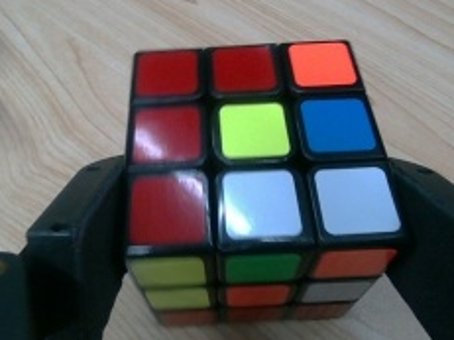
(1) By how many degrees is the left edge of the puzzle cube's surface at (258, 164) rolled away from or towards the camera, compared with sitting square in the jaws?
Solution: 3° away
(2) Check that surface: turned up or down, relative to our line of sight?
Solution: Up
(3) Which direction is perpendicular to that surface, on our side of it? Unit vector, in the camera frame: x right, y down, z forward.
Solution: (0.00, -0.54, -0.84)
